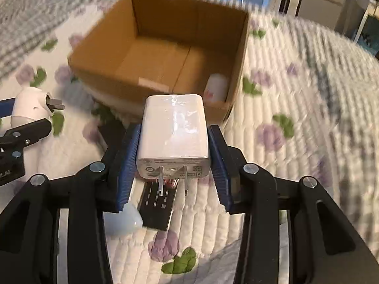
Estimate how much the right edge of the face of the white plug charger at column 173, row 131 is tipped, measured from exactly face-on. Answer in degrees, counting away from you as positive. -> -4
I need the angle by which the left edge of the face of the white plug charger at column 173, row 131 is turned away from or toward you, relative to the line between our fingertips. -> 3 degrees away
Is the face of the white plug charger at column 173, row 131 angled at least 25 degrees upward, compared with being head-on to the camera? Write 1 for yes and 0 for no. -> 1
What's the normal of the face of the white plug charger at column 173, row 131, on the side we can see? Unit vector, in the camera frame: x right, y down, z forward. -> x=0.01, y=-0.61, z=-0.79
